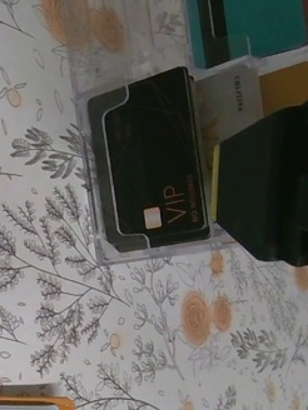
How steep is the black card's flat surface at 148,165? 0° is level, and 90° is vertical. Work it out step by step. Normal (right, down, forward): x=-0.28, y=-0.06, z=-0.96
Up: x=0.84, y=-0.19, z=-0.51
Result: 75°
